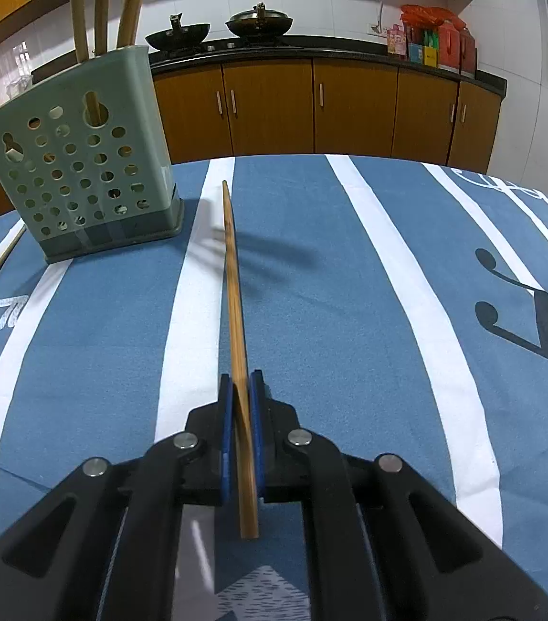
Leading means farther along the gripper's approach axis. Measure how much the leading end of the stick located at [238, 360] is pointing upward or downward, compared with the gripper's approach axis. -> 33 degrees up
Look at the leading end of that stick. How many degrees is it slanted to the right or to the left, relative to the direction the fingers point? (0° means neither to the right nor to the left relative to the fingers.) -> 4 degrees left
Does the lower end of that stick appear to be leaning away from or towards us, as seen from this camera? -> towards
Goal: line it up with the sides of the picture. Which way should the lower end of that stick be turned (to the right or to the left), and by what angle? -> turn it 4 degrees left
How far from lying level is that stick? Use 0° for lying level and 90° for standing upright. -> 2 degrees
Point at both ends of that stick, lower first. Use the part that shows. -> [250, 538] and [227, 180]
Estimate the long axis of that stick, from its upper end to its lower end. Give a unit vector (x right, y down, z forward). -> x=0.13, y=0.74, z=-0.66
